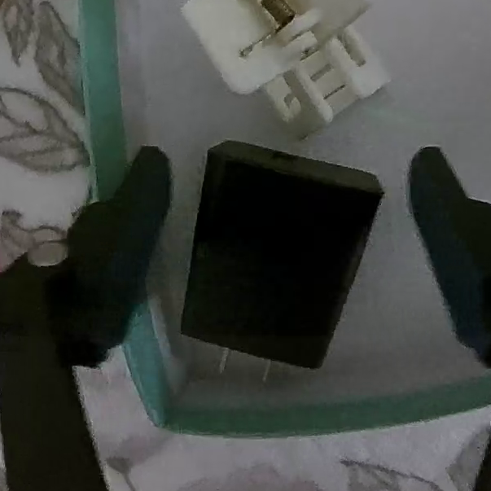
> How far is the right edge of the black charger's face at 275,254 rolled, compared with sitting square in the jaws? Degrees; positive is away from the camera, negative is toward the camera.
-7
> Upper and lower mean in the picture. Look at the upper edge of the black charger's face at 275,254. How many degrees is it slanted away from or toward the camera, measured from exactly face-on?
23° toward
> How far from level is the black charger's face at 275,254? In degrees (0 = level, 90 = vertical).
8°
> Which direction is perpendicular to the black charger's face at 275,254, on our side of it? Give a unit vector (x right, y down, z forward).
[-0.19, 0.37, -0.91]
